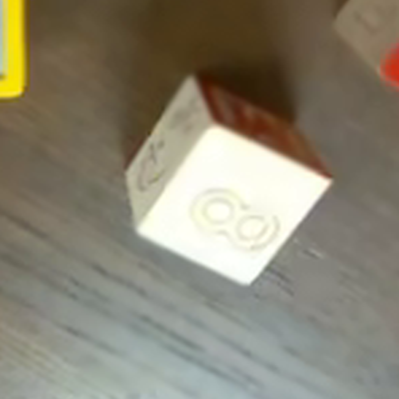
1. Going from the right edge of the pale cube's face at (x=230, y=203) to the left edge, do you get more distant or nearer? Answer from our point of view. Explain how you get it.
Normal (right, down, forward): [0.15, 0.46, -0.87]
Result: Nearer
